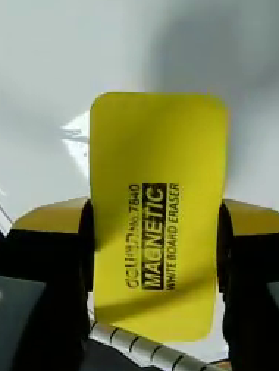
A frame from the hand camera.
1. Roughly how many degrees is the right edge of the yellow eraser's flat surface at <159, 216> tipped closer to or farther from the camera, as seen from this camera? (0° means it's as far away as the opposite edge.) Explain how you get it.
Normal (right, down, forward): [-0.06, 0.25, -0.97]
Result: 0°
